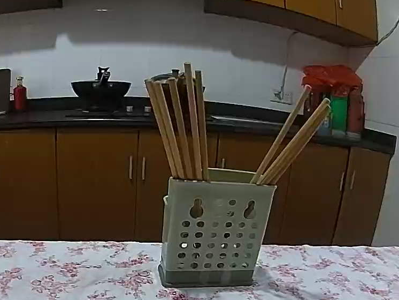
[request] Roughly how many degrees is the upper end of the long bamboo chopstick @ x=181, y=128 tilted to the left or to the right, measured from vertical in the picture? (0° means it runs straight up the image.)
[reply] 10° left.
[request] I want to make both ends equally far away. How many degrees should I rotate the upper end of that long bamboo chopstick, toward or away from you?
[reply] Turn it 26° away from me.
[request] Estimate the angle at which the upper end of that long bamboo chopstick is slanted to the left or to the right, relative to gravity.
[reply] 13° left.
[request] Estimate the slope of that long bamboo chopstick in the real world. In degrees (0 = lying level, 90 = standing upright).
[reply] 66°.
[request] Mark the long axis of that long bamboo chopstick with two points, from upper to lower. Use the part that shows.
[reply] x=171, y=78 and x=189, y=179
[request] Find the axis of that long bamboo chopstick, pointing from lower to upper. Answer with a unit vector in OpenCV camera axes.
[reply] (-0.10, -0.87, -0.49)
